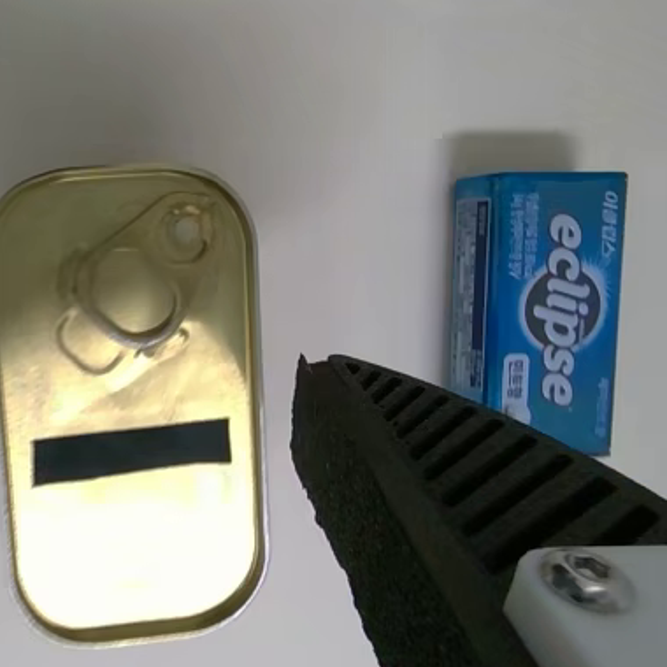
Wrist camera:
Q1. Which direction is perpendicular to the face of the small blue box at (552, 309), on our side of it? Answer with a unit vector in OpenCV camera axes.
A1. x=0.39, y=0.10, z=-0.92

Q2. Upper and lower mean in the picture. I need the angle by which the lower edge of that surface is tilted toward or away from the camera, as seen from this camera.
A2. away from the camera by 5°

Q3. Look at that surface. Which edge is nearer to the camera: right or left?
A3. the left edge

